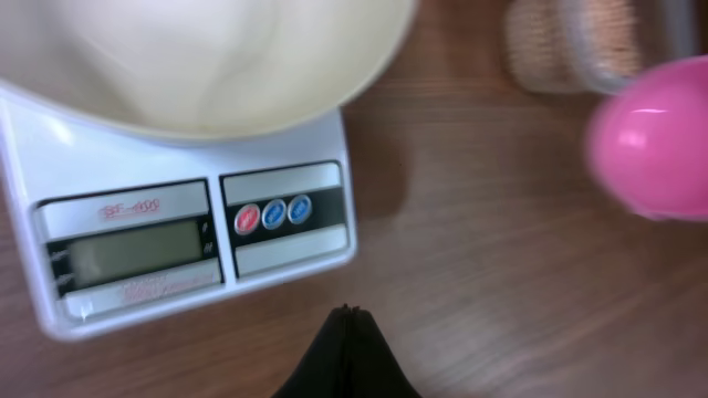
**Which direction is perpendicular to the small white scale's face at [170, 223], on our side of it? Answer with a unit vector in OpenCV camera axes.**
(0.48, 0.08, -0.87)

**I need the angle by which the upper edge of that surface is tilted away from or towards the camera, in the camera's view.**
8 deg towards

